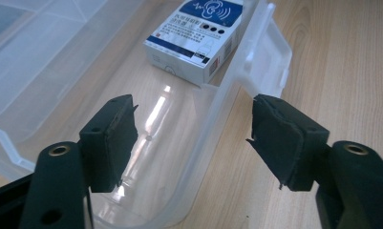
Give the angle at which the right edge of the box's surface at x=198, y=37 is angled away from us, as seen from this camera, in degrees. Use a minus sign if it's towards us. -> -7
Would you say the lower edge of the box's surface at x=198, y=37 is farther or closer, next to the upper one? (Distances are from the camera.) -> closer
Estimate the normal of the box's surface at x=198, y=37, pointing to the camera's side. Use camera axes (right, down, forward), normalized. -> [-0.10, -0.46, -0.88]
